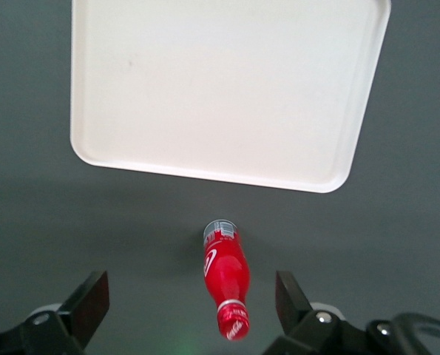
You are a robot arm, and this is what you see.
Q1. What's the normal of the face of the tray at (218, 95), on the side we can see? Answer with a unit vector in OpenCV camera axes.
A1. [0.07, 0.26, -0.96]

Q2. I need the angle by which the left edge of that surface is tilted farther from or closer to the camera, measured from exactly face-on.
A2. 4° closer

